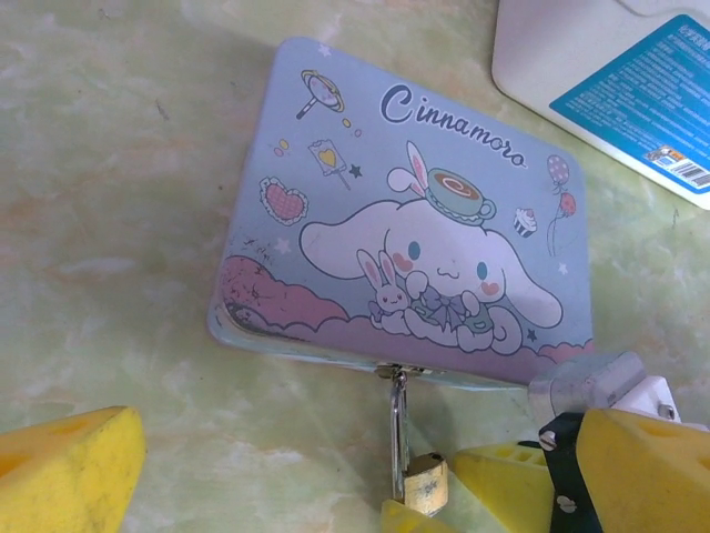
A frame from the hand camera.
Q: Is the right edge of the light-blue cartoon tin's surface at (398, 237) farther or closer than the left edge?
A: Farther.
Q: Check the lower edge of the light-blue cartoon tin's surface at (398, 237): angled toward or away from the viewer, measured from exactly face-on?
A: Toward the viewer.
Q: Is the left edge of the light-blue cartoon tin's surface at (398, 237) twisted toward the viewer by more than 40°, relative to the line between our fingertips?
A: No.
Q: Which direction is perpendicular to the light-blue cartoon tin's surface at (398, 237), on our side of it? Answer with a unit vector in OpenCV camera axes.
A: x=0.40, y=-0.25, z=-0.88
